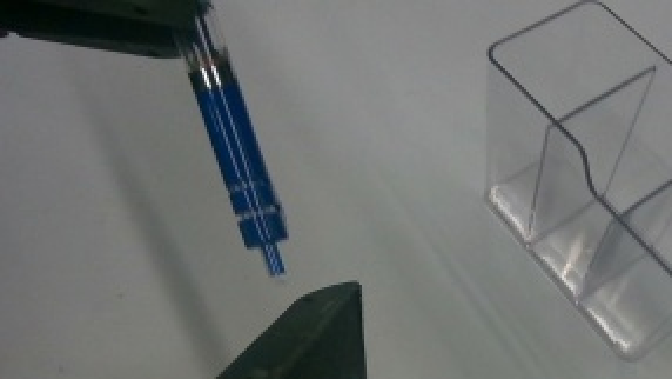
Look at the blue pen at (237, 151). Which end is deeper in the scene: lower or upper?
Upper

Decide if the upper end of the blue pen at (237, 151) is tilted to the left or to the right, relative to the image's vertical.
Left

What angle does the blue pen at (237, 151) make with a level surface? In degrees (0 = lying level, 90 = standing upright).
31 degrees

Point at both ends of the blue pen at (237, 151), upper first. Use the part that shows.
(189, 7) and (278, 274)

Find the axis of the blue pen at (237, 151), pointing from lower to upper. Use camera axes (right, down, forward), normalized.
[-0.27, -0.96, 0.12]

